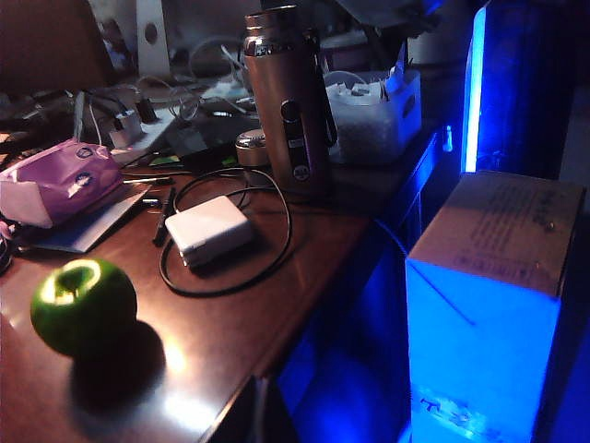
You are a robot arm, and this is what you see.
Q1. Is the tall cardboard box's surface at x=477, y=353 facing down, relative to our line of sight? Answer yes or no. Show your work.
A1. Normal (right, down, forward): (-0.58, 0.50, -0.65)
Result: yes

